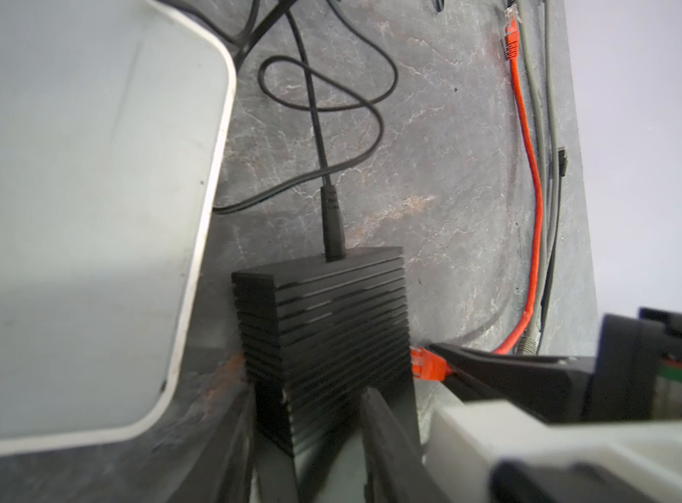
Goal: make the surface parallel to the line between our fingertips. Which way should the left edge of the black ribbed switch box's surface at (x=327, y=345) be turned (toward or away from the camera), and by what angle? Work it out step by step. Normal (right, down, forward): [0.68, -0.07, -0.73]
Line between the fingertips: [0.99, 0.00, 0.14]
Result: Turn it away from the camera by 35 deg
